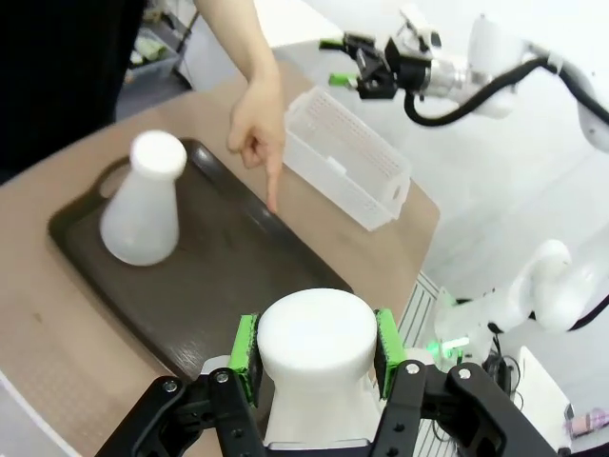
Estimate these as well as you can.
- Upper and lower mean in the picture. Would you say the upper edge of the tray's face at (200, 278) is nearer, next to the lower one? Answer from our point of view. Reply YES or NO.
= NO
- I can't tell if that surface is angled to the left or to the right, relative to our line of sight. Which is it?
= to the right
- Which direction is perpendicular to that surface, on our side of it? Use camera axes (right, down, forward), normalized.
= [0.52, -0.47, -0.71]
